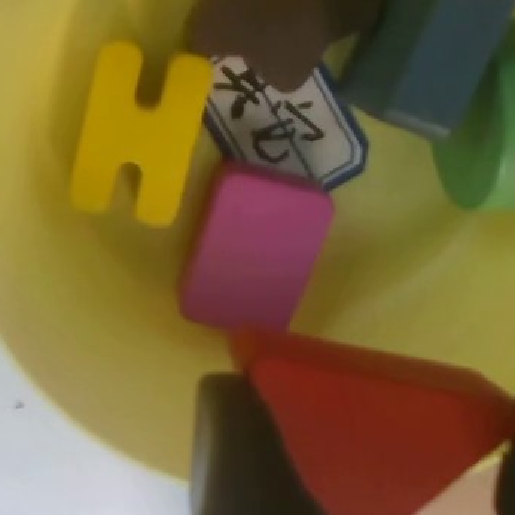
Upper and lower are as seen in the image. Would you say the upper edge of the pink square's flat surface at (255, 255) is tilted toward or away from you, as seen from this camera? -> toward
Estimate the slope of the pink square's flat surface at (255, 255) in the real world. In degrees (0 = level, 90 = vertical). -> 2 deg
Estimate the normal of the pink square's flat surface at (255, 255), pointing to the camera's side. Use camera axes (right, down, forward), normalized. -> (0.13, 0.30, -0.95)
